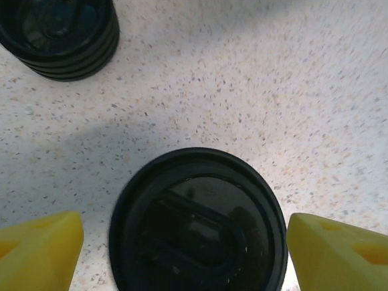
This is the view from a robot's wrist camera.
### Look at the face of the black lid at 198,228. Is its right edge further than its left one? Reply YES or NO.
YES

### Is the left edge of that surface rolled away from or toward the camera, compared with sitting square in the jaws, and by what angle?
7° toward the camera.

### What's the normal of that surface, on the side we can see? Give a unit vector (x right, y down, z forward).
[0.15, -0.23, -0.96]

